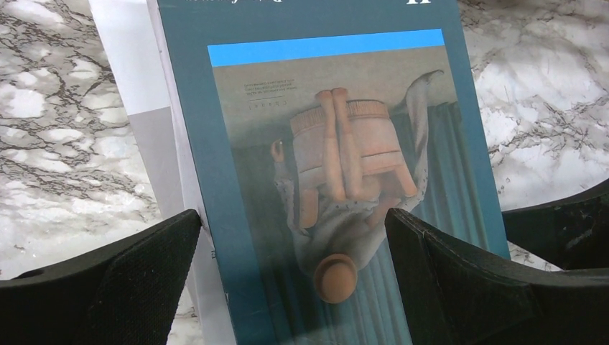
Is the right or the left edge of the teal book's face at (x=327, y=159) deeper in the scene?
Right
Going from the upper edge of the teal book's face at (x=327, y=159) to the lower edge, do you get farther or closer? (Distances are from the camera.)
Closer
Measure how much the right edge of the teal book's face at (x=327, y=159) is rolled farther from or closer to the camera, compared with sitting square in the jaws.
Farther by 18°
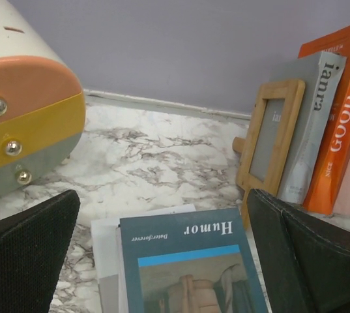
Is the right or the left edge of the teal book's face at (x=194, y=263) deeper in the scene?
Right
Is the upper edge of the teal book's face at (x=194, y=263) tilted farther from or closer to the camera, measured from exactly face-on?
Farther
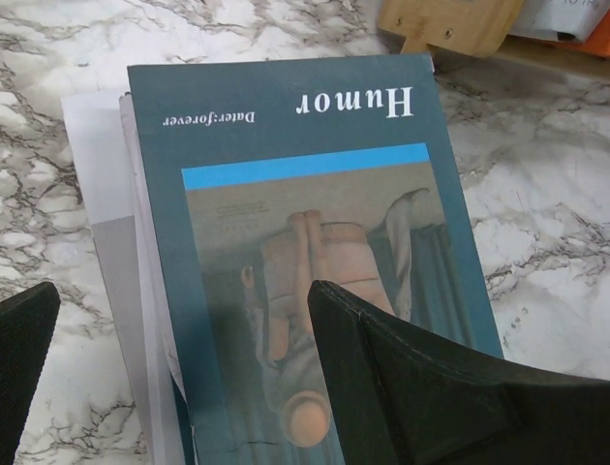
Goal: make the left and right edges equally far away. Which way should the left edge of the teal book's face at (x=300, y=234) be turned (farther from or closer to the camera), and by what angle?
Turn it farther from the camera by 26°
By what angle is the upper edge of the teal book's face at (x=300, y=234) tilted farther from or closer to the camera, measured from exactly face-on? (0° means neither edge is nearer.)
Farther by 11°
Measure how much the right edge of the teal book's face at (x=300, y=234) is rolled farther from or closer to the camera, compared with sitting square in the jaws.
Farther by 13°
